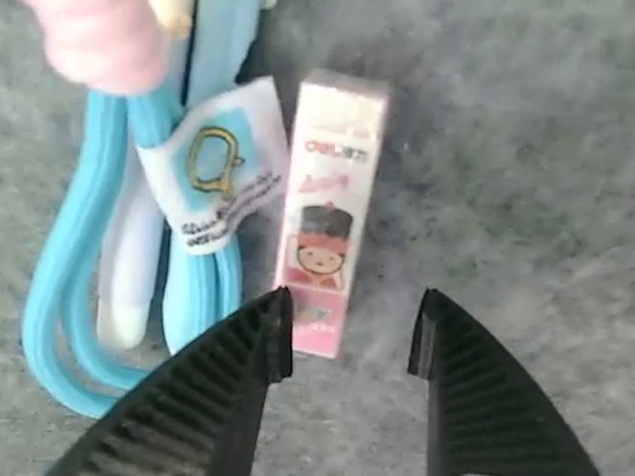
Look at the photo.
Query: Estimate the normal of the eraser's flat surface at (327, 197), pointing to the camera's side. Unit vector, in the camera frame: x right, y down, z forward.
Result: (-0.10, 0.51, -0.86)
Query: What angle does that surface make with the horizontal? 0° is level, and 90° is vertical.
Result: 3 degrees
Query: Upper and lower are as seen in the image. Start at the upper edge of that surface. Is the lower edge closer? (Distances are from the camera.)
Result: no
